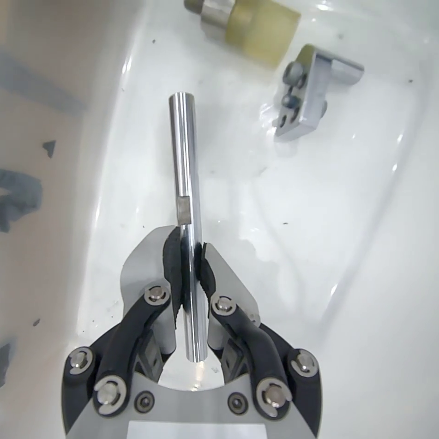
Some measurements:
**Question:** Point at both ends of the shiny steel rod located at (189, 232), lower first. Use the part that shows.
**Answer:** (197, 363) and (181, 91)

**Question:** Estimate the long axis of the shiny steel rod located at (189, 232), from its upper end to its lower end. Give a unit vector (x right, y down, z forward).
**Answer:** (0.05, 1.00, 0.03)

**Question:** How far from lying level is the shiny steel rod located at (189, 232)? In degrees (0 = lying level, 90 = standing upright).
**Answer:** 2 deg.

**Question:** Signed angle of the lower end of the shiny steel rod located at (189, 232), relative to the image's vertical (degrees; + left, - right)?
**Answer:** -3

